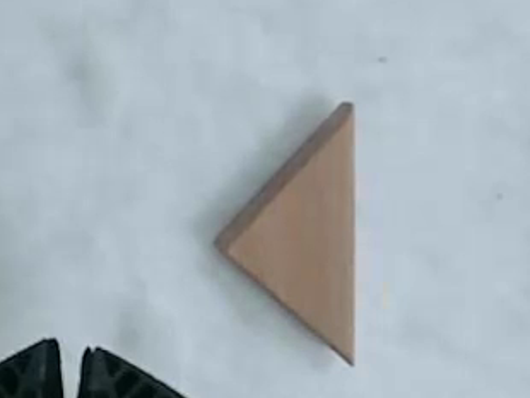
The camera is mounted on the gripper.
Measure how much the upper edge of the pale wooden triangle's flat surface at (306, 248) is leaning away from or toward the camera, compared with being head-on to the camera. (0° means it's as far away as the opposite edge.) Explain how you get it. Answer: Normal (right, down, forward): x=0.20, y=0.13, z=-0.97
Result: 12 degrees toward
